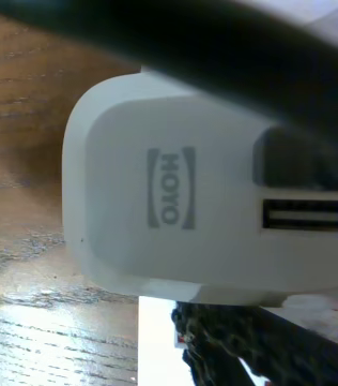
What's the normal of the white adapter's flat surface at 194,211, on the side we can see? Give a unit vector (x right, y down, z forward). (-0.01, 0.11, -0.99)
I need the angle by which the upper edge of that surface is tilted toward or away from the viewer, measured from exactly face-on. Toward by 9°
